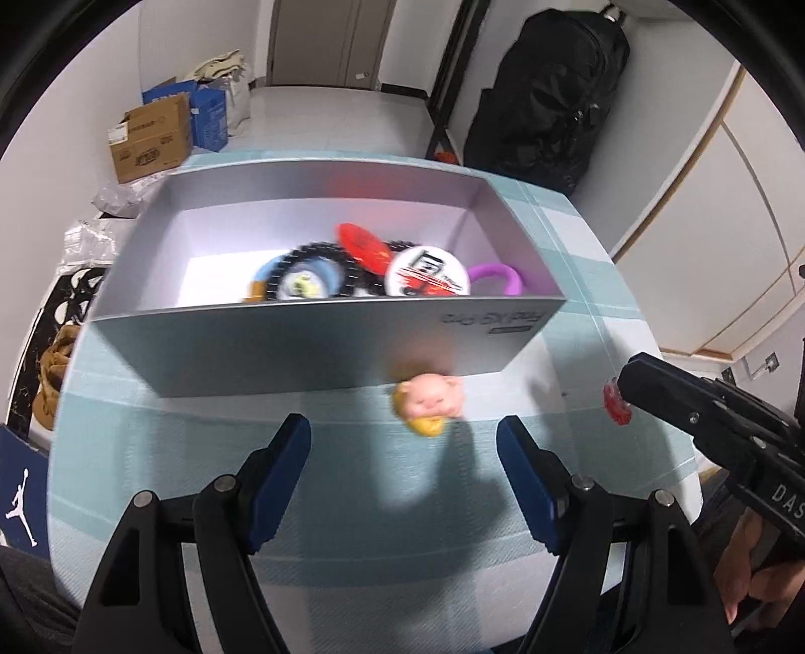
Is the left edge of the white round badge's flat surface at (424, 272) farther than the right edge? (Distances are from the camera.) No
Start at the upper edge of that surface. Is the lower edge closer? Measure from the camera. Yes
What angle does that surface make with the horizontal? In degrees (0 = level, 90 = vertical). 23 deg
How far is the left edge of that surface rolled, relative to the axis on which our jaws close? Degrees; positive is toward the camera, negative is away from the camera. 4
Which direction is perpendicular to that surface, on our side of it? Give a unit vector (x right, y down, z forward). x=0.09, y=-0.22, z=-0.97
